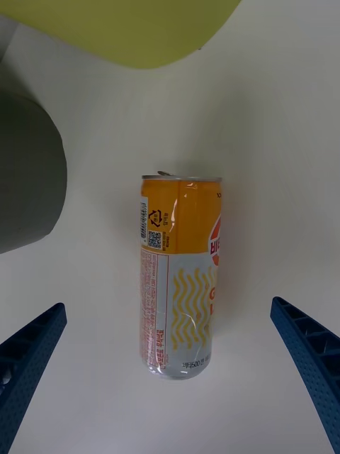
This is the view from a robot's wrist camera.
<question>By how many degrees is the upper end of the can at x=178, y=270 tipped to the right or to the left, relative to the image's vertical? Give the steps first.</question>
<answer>Ends: upper x=181, y=173; lower x=175, y=378
Result: Right by 2 deg.</answer>
